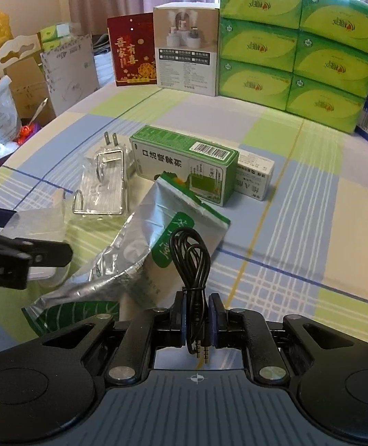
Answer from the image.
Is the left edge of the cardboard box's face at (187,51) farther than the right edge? Yep
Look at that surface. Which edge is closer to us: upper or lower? Upper
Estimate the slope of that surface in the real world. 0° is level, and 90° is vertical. 90 degrees
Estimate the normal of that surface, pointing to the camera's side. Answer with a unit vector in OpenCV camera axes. [-0.47, 0.70, -0.54]
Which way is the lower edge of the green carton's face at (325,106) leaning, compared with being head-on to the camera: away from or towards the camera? Away
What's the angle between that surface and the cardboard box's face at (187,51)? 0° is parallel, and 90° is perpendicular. 1 degree
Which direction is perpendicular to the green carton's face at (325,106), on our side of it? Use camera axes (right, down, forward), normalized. [-0.46, 0.70, -0.54]
